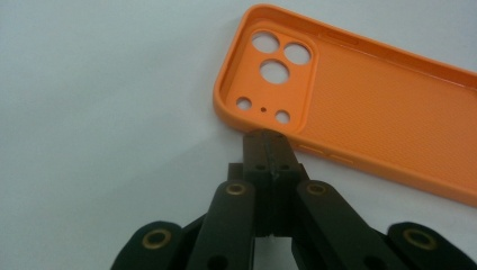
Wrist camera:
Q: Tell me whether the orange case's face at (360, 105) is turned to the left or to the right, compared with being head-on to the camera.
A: to the right
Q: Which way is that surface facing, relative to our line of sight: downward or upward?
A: upward
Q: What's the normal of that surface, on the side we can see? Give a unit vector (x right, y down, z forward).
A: (0.09, -0.39, -0.92)
